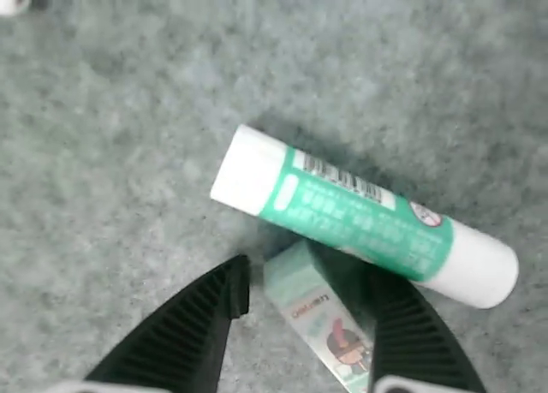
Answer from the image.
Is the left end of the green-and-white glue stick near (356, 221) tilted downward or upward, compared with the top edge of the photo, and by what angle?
Up by 24°.
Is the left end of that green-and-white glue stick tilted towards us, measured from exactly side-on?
Yep.
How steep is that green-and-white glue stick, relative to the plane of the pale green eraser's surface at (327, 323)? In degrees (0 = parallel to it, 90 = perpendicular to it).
3°.
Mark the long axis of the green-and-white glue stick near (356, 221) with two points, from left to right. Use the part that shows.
(222, 161) and (512, 290)
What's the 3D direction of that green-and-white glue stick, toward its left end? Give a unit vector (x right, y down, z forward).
x=-0.91, y=-0.40, z=-0.14
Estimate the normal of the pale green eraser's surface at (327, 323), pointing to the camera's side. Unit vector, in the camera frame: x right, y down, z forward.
x=-0.04, y=0.29, z=-0.96
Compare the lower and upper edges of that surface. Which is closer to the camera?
Upper.
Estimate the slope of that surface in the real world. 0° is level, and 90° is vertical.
3°.
